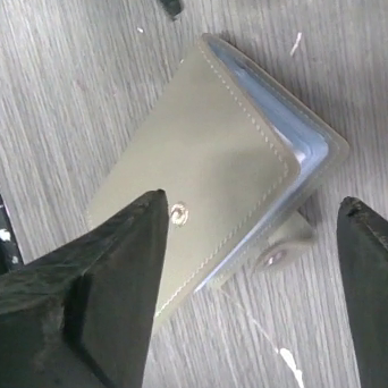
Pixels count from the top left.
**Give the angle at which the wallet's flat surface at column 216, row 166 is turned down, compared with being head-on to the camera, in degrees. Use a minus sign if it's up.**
-6

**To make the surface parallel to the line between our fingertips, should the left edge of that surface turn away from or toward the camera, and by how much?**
Turn it 37 degrees toward the camera.

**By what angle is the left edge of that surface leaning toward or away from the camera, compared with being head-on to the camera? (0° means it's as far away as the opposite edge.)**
42 degrees away.

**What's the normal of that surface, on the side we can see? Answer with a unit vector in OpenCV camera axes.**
(-0.70, -0.03, -0.71)

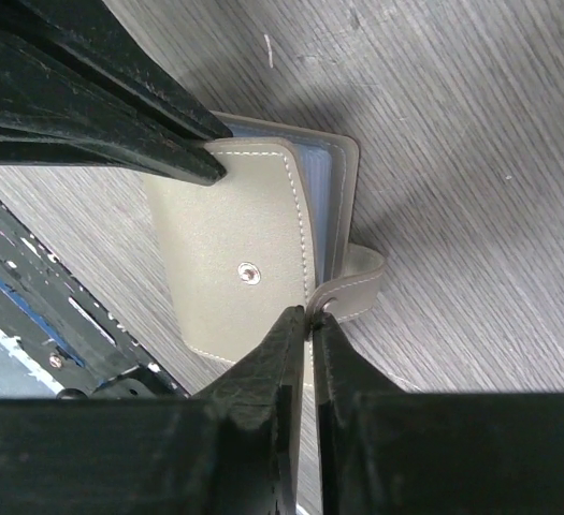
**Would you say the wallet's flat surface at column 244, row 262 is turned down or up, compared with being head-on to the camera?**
Down.

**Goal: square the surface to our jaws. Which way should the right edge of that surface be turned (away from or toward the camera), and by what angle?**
Turn it 24 degrees away from the camera.

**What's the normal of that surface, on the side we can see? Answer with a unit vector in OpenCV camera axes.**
(-0.46, 0.54, -0.70)

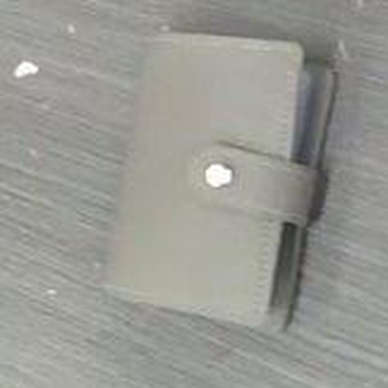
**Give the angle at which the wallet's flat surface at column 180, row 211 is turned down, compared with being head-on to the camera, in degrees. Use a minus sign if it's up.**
-3

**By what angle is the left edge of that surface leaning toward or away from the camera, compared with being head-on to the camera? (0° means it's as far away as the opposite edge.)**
23 degrees away.

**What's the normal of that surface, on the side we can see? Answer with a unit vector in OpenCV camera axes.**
(-0.39, -0.06, -0.92)

